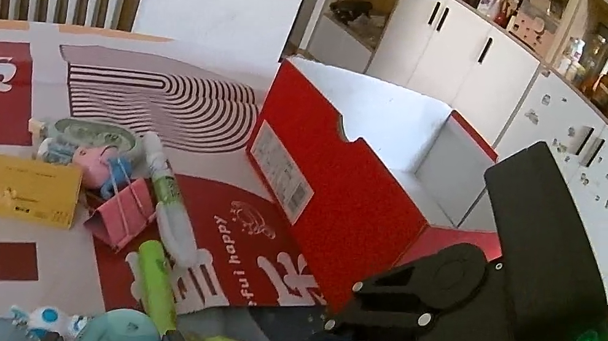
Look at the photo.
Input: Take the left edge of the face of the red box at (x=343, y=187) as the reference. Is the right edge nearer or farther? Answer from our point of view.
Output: Nearer
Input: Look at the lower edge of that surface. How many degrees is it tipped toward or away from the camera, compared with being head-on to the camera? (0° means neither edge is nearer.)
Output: Toward by 4 deg
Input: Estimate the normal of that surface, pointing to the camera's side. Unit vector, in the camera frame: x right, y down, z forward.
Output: x=-0.78, y=-0.06, z=-0.63
